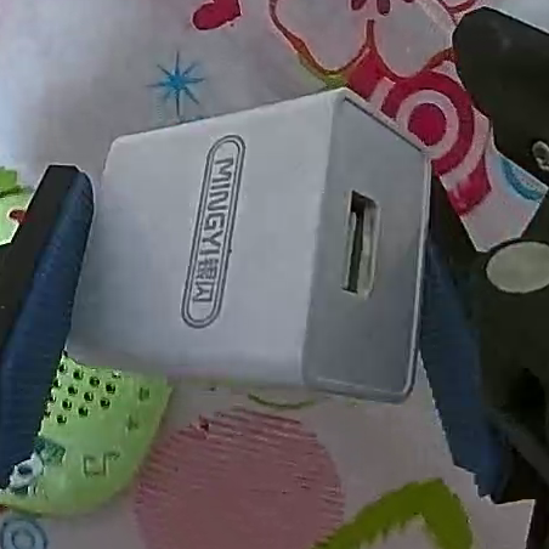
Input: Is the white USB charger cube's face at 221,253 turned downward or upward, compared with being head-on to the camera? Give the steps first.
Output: Normal (right, down, forward): x=-0.54, y=-0.17, z=-0.82
Result: upward
